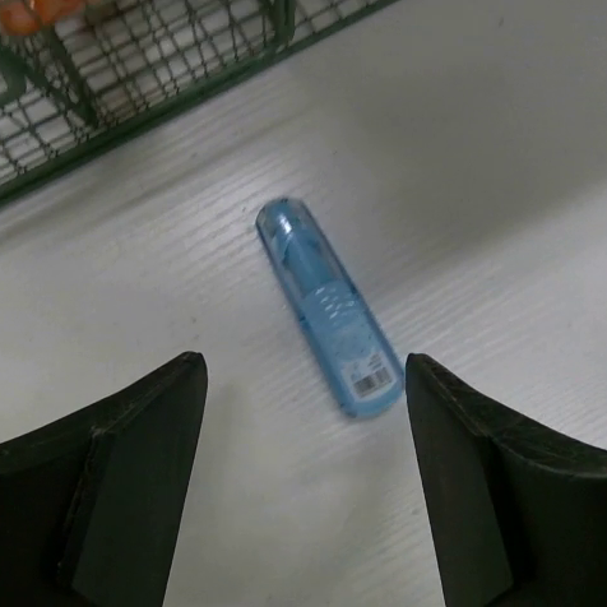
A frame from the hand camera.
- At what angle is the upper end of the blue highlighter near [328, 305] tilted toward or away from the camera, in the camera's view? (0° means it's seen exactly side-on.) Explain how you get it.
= Ends: upper [274, 199]; lower [381, 412]
Axis, lower to upper (right, down, forward): [-0.44, -0.89, 0.12]
Result: 5° away.
